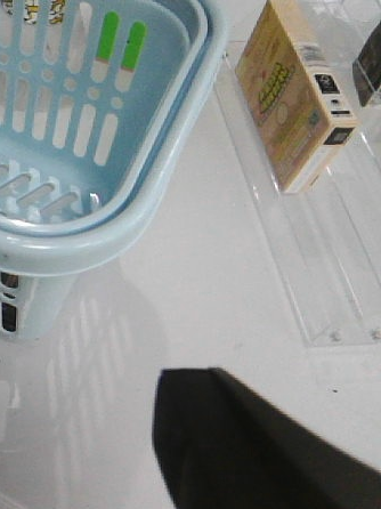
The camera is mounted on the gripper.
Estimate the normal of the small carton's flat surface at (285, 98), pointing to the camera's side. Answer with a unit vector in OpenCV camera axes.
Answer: x=-0.92, y=0.03, z=-0.38
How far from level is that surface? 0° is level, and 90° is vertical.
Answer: 90 degrees
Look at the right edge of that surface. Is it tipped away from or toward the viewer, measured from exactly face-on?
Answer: toward
